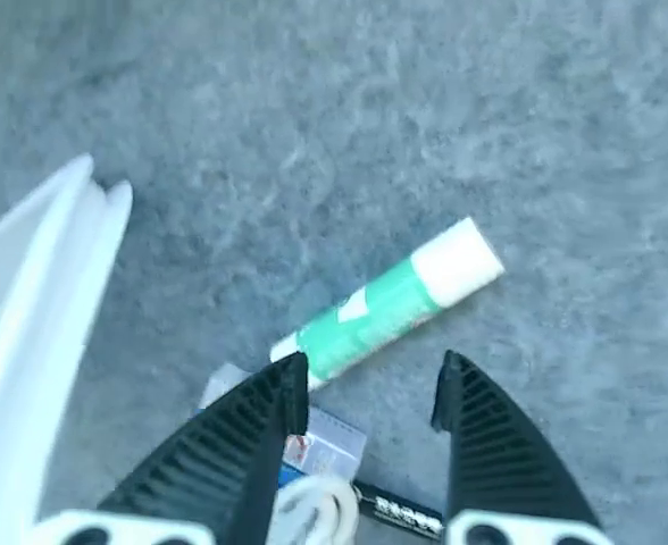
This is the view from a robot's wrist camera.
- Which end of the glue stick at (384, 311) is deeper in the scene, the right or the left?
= left
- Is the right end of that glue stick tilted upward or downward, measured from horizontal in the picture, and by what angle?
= 34 deg up
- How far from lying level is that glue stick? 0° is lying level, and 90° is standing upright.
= 0 deg
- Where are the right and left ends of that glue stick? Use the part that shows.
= (487, 242) and (283, 379)
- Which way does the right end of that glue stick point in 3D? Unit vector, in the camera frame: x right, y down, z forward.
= [0.75, -0.55, -0.36]
